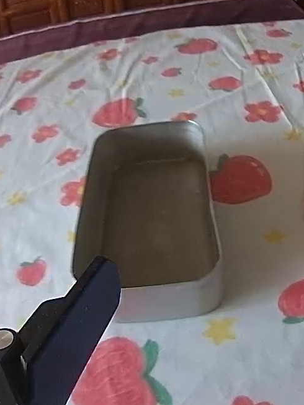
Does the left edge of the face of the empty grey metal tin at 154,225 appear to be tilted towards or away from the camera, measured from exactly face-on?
Away

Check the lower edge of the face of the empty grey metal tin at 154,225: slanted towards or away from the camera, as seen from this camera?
Towards

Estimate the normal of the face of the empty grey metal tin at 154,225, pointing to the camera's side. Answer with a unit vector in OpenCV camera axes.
(-0.19, -0.68, -0.71)

